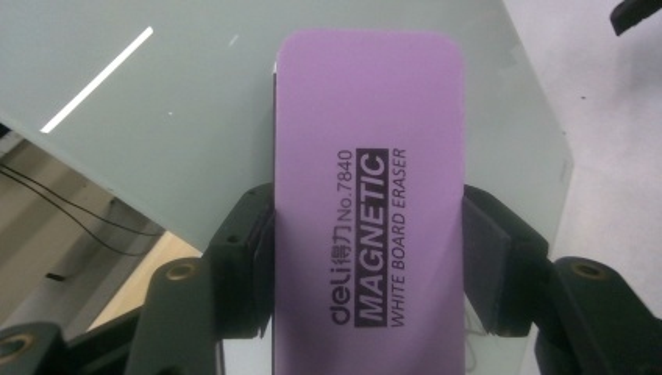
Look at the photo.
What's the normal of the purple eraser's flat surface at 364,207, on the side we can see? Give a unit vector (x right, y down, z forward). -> x=0.07, y=-0.04, z=-1.00
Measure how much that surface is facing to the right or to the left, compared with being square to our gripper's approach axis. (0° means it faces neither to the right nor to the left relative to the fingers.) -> 4° right
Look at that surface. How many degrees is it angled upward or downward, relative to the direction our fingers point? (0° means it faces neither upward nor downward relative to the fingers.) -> 20° up
